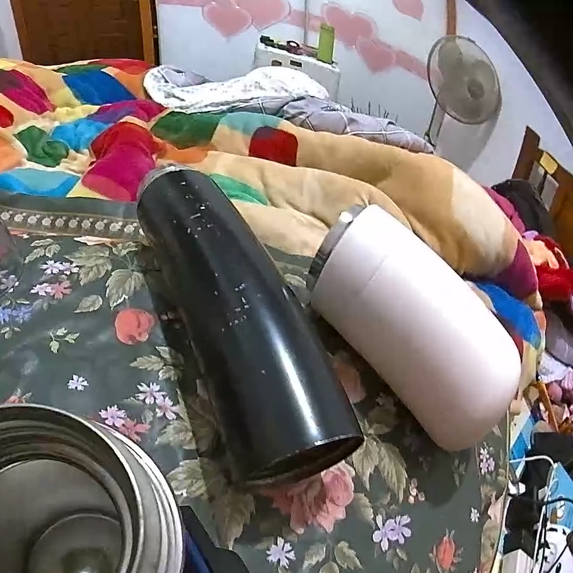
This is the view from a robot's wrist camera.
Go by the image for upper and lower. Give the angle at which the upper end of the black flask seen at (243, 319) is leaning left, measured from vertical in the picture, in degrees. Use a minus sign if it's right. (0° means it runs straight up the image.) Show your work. Ends: upper (155, 172); lower (306, 478)
Result: 26
